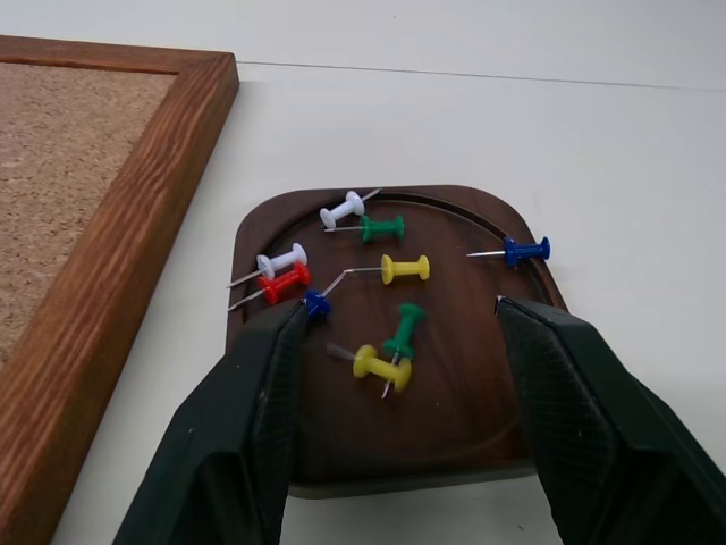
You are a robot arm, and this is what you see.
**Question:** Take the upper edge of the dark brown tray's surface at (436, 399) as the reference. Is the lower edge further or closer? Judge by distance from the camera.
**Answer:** closer

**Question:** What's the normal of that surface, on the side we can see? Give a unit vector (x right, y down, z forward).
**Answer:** x=0.04, y=-0.70, z=-0.71

